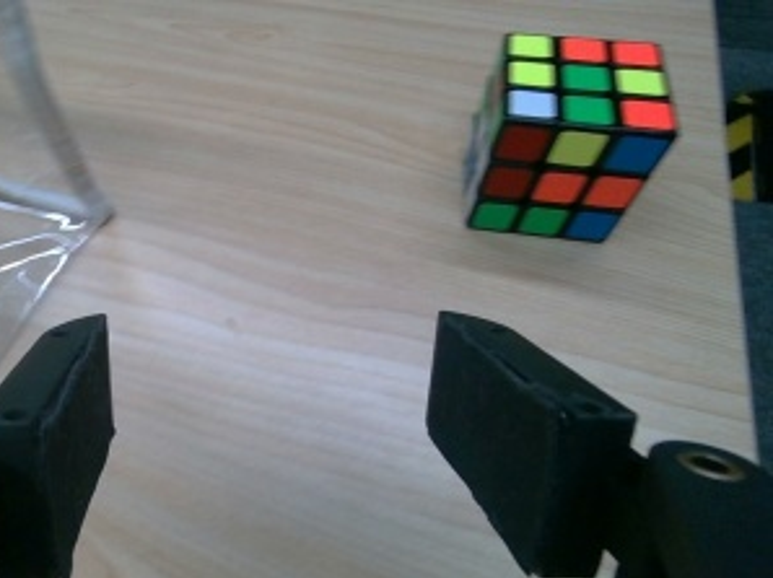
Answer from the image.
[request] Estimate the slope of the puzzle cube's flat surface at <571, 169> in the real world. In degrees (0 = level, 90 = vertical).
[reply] 89°
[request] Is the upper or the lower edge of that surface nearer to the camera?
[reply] Upper
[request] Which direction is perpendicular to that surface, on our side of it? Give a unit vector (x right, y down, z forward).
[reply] x=-0.06, y=0.80, z=-0.60
